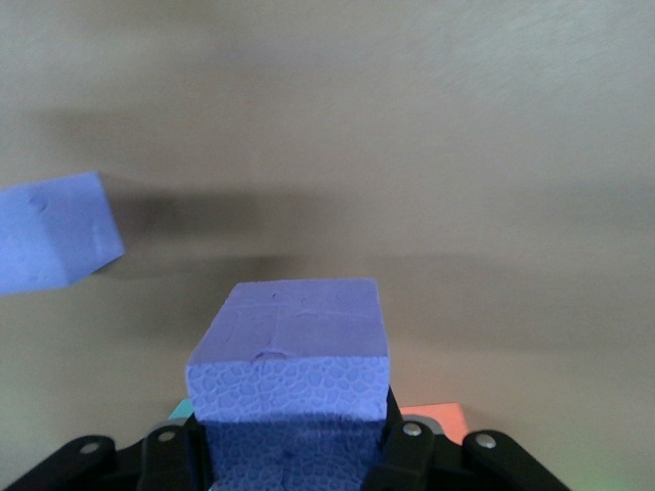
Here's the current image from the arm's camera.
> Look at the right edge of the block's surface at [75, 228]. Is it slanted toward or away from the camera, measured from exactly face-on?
Away
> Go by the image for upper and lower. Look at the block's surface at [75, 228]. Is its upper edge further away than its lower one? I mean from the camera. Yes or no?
Yes
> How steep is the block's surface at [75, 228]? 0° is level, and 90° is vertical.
90°
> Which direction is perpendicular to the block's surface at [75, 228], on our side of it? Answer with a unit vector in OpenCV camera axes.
[0.98, -0.14, -0.14]
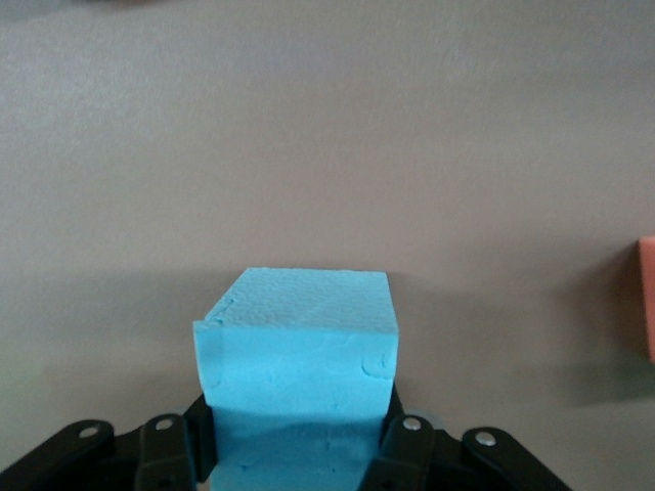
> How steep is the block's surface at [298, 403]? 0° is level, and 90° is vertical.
6°
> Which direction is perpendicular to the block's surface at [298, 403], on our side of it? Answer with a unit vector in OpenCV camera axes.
[-0.05, 0.27, -0.96]
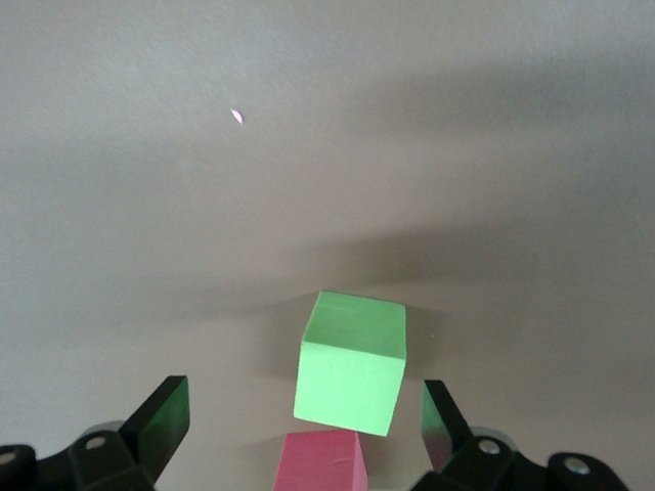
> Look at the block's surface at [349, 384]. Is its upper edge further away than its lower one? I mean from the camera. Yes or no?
No
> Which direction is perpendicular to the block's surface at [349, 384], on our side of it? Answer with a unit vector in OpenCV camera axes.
[-0.13, 0.37, -0.92]
